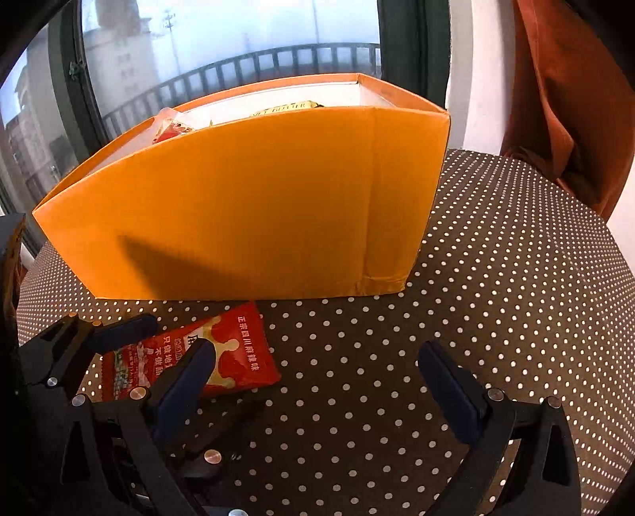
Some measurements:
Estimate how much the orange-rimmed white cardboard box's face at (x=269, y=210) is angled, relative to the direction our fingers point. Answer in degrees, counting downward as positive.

37

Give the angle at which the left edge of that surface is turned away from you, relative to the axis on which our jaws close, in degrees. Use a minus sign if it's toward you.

-1

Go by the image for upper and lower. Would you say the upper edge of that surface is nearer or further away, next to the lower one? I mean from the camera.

Nearer

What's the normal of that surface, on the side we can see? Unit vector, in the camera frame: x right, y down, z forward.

(0.01, 0.75, -0.67)

